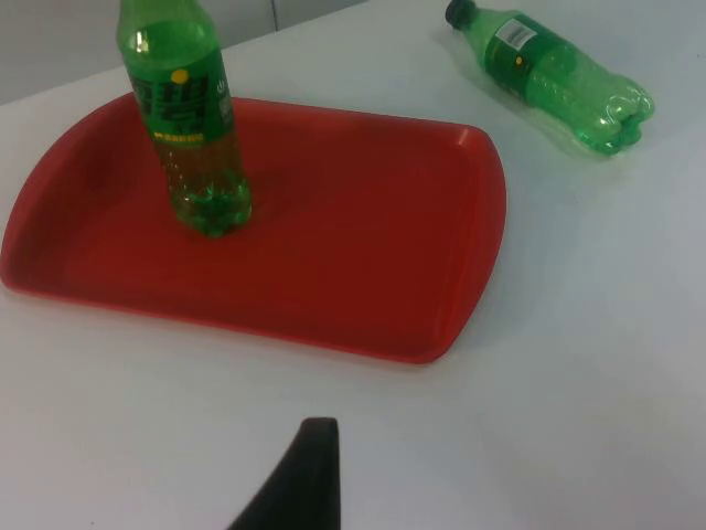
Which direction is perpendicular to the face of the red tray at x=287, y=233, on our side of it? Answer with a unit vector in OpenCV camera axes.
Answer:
[-0.04, -0.66, -0.75]
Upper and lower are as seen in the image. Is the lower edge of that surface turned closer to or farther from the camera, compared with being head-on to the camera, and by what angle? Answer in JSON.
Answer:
{"direction": "closer", "degrees": 44}
